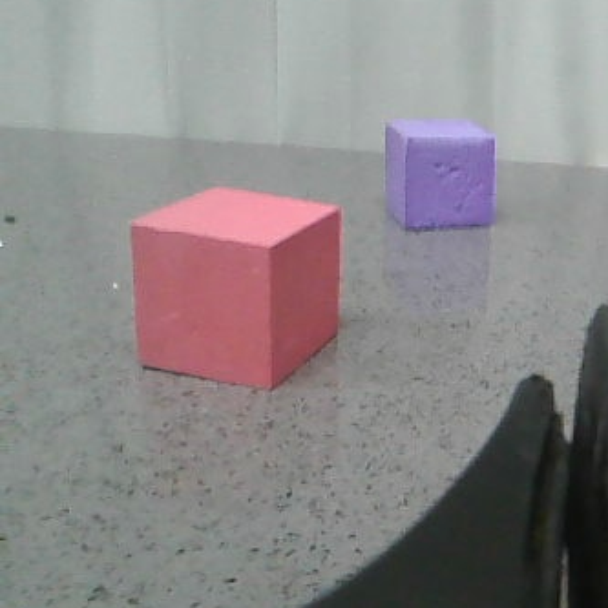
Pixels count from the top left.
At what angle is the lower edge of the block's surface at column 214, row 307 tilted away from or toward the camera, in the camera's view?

Away from the camera by 23 degrees.

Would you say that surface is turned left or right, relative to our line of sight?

Left.

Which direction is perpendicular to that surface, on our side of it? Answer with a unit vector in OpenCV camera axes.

[-0.47, 0.33, -0.82]

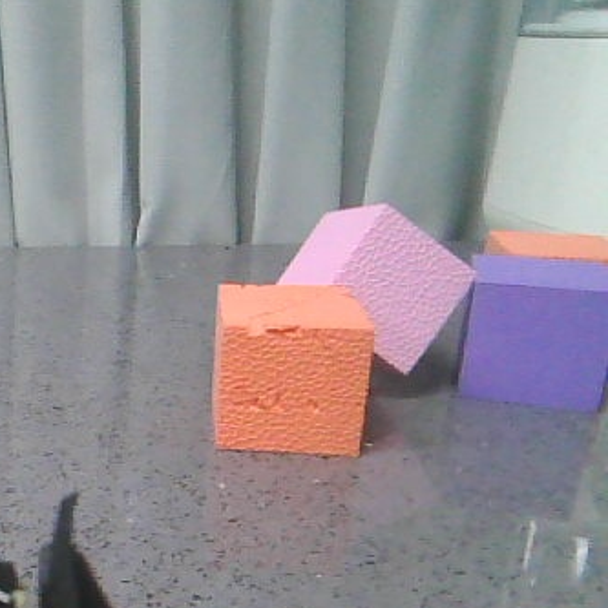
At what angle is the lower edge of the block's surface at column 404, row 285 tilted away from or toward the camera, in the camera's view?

Away from the camera by 7 degrees.

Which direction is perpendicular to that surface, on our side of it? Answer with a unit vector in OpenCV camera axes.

[0.40, 0.12, -0.91]

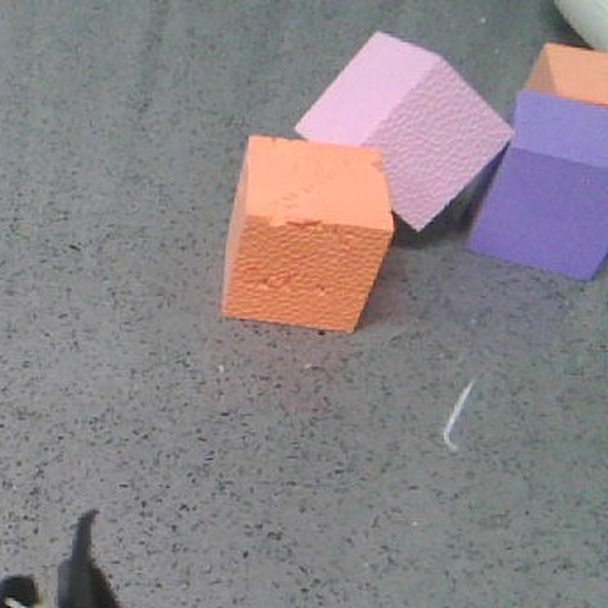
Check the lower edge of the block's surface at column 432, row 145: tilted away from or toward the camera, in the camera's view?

Away from the camera.

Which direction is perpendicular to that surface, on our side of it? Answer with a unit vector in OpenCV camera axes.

[0.35, 0.48, -0.81]

